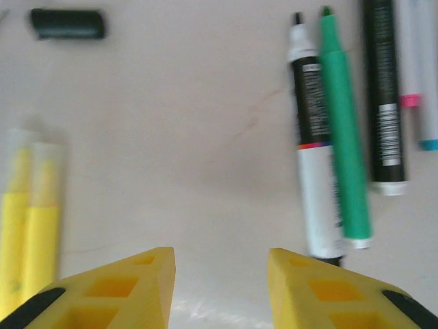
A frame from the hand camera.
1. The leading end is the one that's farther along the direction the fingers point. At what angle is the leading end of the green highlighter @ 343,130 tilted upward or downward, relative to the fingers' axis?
up by 63 degrees
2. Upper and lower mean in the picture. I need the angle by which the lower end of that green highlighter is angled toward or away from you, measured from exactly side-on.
toward by 4 degrees
